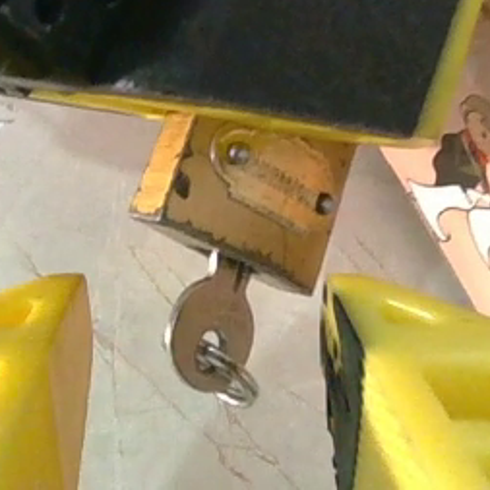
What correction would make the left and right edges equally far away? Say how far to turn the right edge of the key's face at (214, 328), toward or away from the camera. Turn it 29 deg toward the camera.
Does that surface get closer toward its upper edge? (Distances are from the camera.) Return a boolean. True
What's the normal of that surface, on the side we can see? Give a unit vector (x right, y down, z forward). x=0.49, y=0.27, z=-0.83
